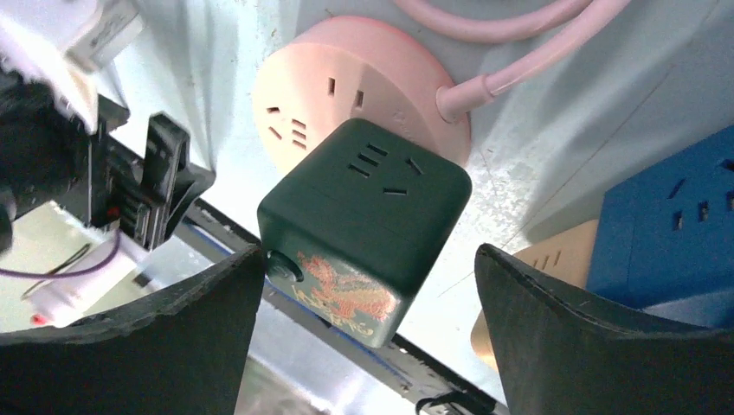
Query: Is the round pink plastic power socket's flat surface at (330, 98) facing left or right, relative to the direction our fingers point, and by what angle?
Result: 30° left
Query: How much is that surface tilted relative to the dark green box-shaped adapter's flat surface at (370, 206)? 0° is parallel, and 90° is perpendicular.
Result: 83°
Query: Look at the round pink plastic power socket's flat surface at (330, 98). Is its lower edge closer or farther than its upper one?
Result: farther
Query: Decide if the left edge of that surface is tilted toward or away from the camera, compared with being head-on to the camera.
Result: away
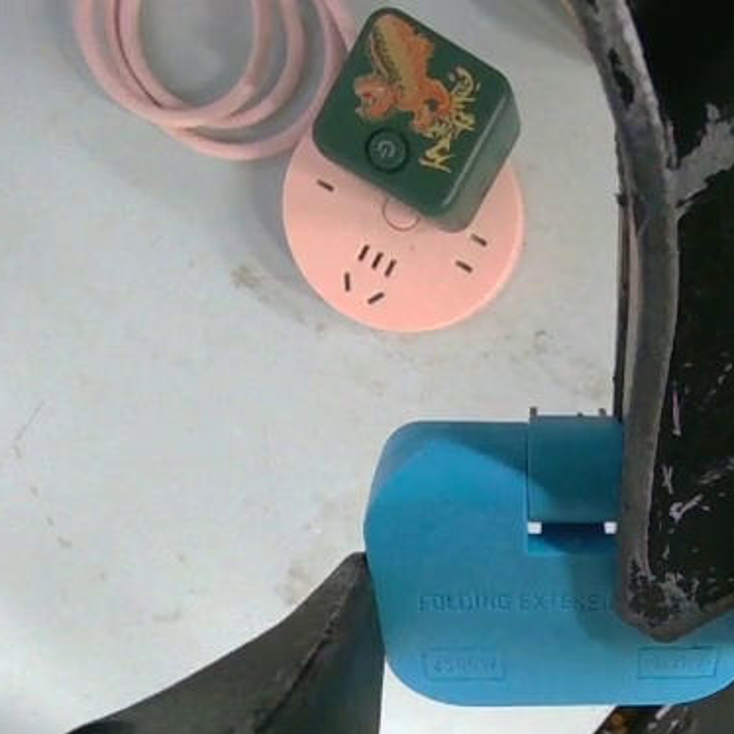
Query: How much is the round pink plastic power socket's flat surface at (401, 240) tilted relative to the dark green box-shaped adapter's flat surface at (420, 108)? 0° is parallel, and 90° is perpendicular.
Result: 2°
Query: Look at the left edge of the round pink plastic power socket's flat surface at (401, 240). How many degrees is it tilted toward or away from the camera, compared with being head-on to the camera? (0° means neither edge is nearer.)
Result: 10° away
